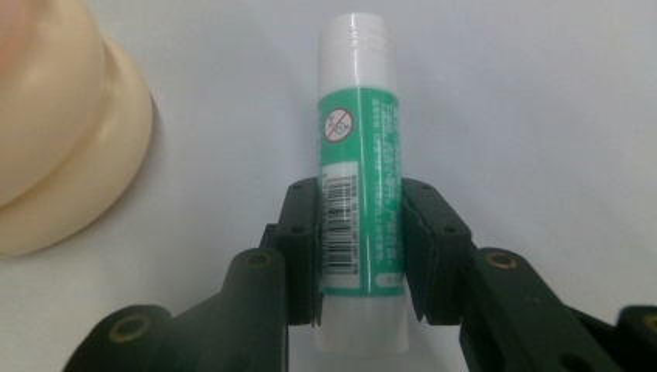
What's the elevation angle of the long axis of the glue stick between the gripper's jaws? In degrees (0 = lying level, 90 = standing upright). 7°.
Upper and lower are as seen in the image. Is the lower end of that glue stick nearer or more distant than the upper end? Nearer.
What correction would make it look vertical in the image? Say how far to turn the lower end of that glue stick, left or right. Turn it left by 1°.
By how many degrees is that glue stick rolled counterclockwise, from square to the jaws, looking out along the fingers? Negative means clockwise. 0
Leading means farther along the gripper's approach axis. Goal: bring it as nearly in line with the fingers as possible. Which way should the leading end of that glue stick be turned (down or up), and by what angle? Turn it down by 59°.
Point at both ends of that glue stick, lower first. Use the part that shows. x=361, y=356 and x=354, y=14
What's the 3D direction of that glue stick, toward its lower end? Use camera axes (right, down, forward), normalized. (0.00, 0.97, -0.22)
